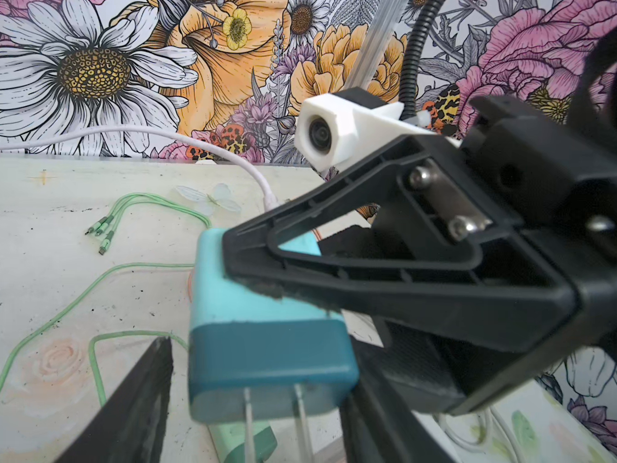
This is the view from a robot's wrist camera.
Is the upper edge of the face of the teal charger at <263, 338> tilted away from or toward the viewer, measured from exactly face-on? away
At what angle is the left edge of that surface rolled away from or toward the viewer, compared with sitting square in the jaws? toward by 5°
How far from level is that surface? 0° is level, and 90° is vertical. 24°
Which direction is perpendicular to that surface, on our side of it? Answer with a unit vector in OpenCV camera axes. [0.22, -0.53, -0.82]
